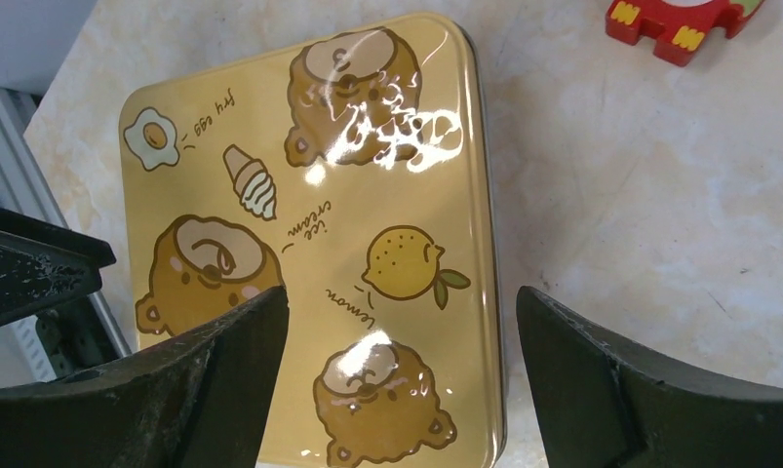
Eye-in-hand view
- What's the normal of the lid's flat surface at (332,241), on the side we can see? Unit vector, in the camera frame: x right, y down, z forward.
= x=-0.38, y=0.07, z=-0.92
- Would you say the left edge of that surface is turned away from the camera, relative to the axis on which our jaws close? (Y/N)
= Y
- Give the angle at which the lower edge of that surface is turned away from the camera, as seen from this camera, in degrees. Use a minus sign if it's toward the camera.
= 6
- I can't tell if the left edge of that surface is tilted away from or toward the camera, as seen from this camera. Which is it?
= away
